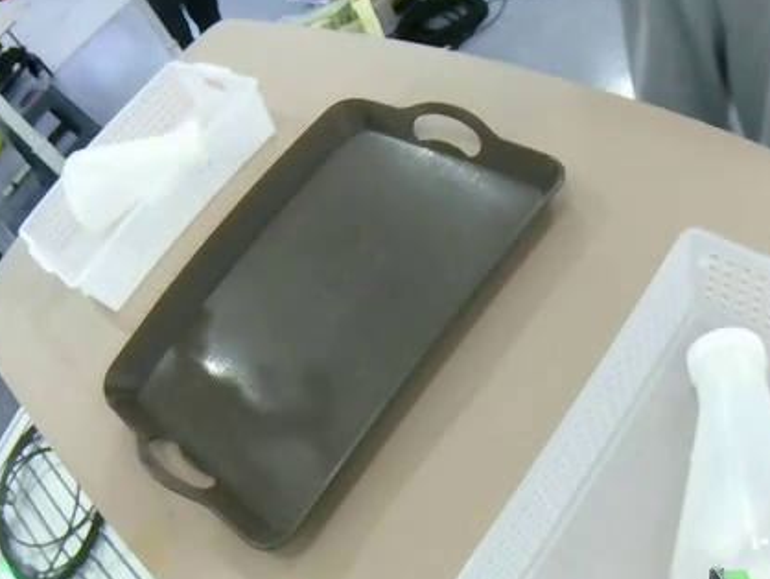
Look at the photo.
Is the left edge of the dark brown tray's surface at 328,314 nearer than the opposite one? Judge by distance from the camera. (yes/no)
no
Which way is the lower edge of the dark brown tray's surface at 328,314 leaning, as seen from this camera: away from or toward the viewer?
toward
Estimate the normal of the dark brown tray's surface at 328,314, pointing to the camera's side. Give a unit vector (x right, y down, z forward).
(-0.37, -0.54, -0.75)
